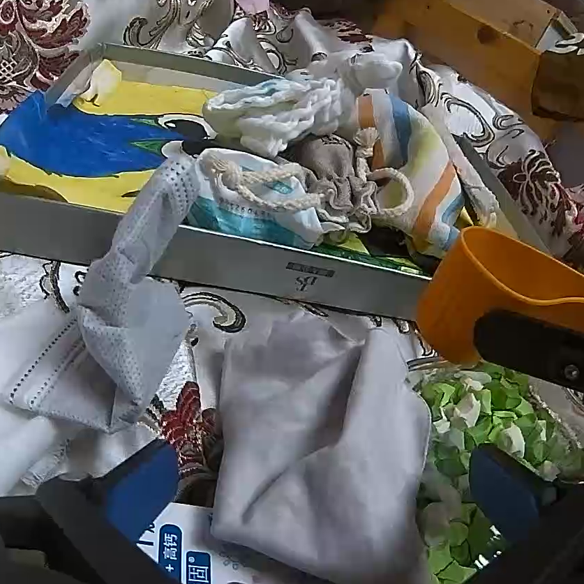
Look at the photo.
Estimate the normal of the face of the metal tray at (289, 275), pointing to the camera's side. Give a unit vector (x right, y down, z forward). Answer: (0.06, 0.67, -0.74)
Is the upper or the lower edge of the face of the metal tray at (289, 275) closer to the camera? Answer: upper
